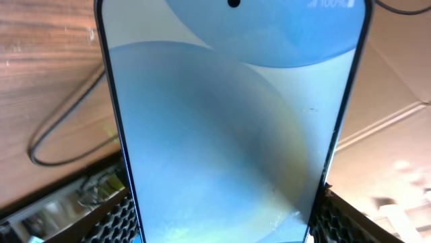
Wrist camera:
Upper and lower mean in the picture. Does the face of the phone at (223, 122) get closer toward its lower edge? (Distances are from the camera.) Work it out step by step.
Normal (right, down, forward): x=-0.02, y=0.41, z=-0.91
Result: No.

